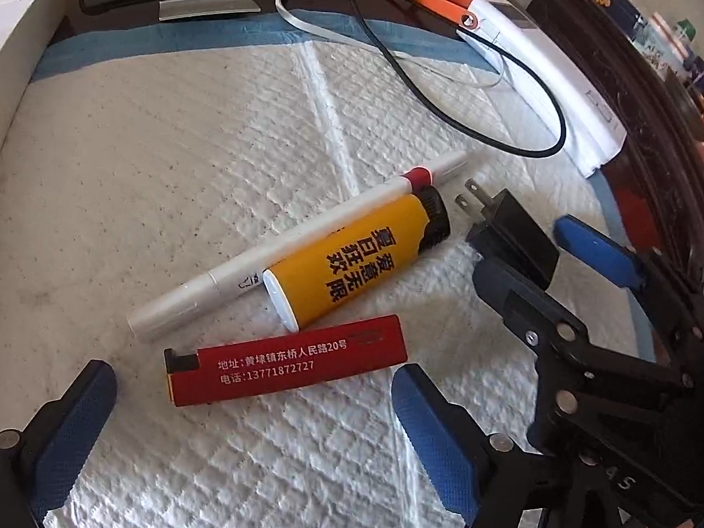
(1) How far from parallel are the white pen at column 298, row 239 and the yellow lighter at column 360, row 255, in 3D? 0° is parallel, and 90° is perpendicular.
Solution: 3°
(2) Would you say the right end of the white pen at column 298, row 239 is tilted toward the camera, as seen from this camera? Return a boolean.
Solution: false
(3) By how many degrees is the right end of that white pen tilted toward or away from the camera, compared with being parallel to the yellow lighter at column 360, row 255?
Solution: toward by 3°
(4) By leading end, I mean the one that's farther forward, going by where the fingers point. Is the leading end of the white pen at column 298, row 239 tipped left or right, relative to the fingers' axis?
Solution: right
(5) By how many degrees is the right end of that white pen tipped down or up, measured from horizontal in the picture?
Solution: up by 28°
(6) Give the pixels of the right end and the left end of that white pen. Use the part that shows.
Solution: column 464, row 150 and column 132, row 330
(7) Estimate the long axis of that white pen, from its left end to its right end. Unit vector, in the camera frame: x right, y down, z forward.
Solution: x=0.79, y=-0.47, z=0.39
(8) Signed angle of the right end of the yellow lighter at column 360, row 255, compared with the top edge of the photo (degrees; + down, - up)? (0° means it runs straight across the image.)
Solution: -31
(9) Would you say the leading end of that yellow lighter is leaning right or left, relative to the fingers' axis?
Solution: right
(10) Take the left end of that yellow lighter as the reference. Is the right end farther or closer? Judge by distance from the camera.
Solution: farther
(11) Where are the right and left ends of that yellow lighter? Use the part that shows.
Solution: column 444, row 202 and column 274, row 306
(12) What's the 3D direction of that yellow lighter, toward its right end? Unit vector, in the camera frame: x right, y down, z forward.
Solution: x=0.77, y=-0.46, z=0.44
